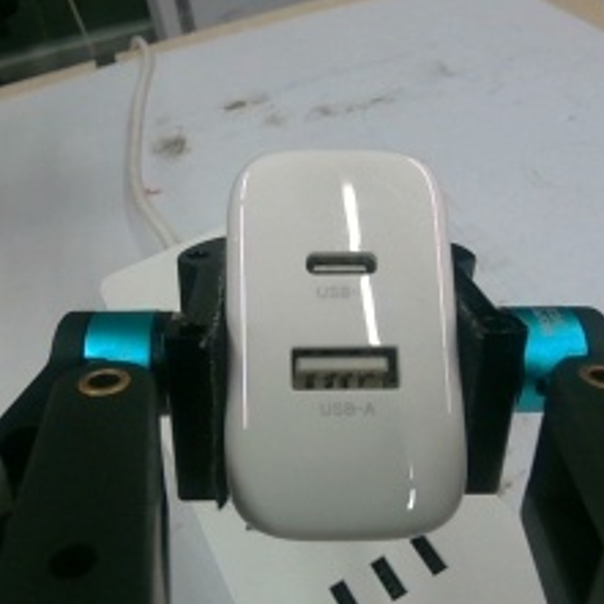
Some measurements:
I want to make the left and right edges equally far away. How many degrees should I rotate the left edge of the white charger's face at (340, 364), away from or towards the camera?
turn it 4° away from the camera

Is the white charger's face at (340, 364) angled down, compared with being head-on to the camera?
no

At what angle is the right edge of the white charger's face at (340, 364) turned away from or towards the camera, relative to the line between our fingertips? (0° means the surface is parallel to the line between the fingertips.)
3° towards

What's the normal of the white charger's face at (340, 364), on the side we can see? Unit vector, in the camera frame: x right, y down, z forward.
x=0.01, y=-0.25, z=-0.97

